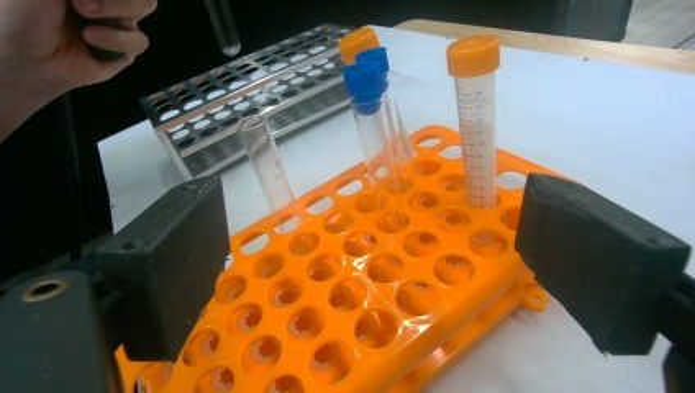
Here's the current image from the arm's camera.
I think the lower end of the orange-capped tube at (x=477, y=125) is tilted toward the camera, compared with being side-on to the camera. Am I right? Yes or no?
no
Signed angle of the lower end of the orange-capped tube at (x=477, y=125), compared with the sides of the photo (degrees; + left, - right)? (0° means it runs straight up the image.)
-3
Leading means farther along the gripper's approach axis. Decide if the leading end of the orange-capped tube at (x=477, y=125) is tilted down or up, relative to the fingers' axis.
down
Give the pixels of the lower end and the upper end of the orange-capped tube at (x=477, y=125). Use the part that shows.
(x=481, y=207) and (x=472, y=36)
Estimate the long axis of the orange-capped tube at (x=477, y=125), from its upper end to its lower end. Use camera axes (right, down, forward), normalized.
x=0.26, y=0.76, z=0.59
